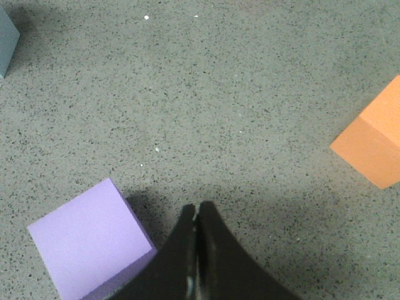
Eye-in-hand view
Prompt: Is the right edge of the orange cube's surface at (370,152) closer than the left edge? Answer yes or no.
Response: yes

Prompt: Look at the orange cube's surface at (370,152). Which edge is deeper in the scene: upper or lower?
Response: lower

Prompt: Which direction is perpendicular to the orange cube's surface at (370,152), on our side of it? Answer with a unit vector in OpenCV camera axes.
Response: (-0.72, 0.63, -0.29)

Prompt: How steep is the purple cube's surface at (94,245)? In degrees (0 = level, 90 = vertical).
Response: 1 deg

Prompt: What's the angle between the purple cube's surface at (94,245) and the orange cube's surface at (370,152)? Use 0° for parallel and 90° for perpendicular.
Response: 90 deg

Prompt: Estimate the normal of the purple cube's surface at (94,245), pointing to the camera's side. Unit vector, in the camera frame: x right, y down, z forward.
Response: (0.03, -0.38, -0.93)

